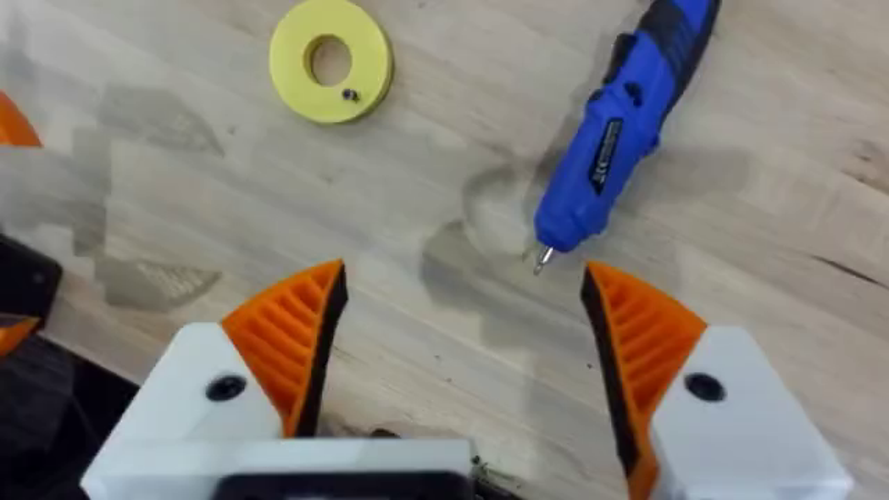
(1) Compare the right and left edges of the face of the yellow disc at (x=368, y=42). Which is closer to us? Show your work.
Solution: Normal (right, down, forward): x=-0.11, y=0.17, z=-0.98
Result: Right.
